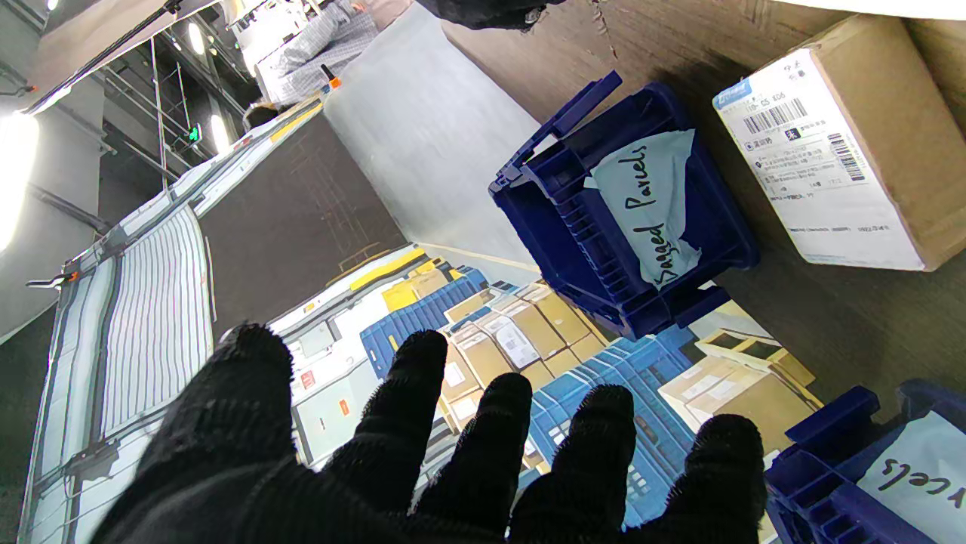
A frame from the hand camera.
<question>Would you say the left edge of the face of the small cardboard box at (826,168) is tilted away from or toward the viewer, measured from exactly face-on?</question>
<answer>away from the viewer</answer>
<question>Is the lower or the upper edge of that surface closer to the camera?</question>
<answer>the upper edge</answer>
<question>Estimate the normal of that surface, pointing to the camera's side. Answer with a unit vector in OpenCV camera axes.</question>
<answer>(-0.84, 0.54, -0.06)</answer>
